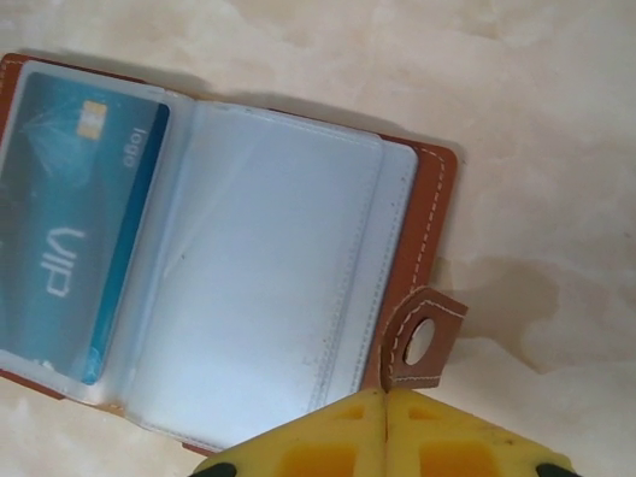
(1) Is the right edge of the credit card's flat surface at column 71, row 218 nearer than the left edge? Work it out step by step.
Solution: Normal (right, down, forward): x=-0.33, y=-0.03, z=-0.94
Result: Yes
